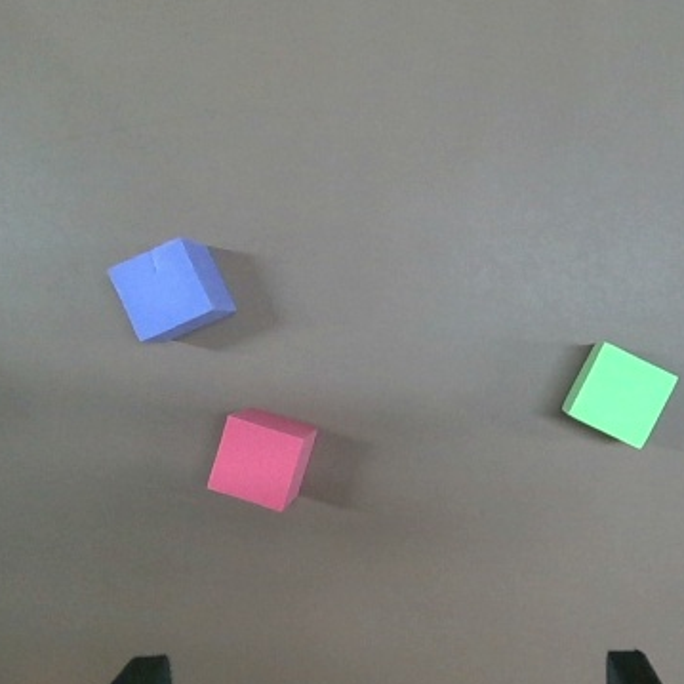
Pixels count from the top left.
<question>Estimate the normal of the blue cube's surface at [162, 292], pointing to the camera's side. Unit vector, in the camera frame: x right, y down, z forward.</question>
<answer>x=-0.18, y=0.07, z=-0.98</answer>
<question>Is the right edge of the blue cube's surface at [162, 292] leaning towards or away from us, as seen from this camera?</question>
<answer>towards</answer>
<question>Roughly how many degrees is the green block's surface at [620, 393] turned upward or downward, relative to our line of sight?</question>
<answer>4 degrees down</answer>
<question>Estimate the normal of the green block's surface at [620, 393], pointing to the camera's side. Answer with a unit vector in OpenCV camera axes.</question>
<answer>x=-0.18, y=0.00, z=-0.98</answer>
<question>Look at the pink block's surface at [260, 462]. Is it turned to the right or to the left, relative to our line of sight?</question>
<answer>left</answer>
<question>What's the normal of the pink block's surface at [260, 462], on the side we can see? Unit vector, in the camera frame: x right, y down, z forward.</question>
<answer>x=-0.18, y=0.03, z=-0.98</answer>
